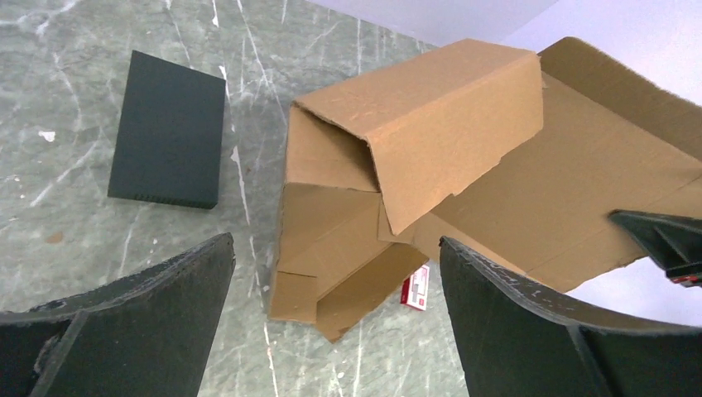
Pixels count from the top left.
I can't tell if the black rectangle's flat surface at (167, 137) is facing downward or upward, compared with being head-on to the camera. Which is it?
Up

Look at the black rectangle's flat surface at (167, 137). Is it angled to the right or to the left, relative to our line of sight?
Right

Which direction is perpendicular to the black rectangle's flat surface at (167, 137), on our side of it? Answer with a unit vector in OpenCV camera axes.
x=0.58, y=-0.28, z=-0.77

